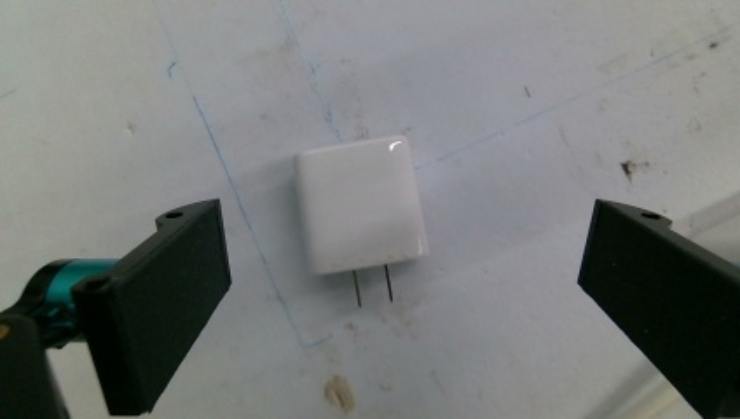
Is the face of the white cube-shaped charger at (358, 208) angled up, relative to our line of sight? yes
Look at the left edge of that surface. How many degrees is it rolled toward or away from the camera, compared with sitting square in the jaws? 0 deg
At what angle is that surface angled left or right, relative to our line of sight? 2 deg left
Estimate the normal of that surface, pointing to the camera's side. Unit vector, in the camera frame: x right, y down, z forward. [0.00, -0.14, -0.99]
